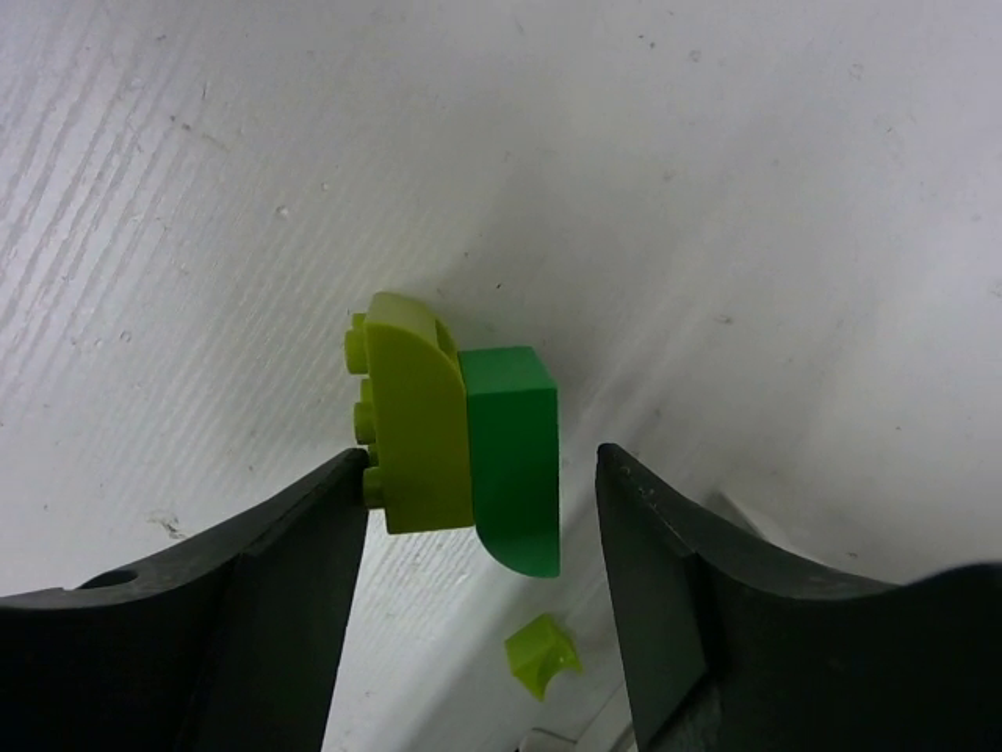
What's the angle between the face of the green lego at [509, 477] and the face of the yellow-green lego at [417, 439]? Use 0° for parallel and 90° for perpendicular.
3°.
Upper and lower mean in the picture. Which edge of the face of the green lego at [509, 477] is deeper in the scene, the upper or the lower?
The lower edge.
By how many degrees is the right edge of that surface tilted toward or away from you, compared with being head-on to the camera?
7° away from me.
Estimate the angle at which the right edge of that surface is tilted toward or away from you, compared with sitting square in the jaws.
6° away from me.
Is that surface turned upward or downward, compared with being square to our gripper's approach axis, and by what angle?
34° upward.
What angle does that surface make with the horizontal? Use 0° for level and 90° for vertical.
4°.
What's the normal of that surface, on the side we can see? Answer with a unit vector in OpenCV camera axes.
[0.10, 0.27, -0.96]
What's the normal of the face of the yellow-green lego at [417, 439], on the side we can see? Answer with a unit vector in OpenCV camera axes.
[0.05, 0.29, -0.96]
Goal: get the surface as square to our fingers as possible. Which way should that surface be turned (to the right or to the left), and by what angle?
Turn it 4° to the left.
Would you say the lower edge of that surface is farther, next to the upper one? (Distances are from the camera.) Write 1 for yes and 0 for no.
1
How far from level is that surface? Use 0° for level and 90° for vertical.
5°.
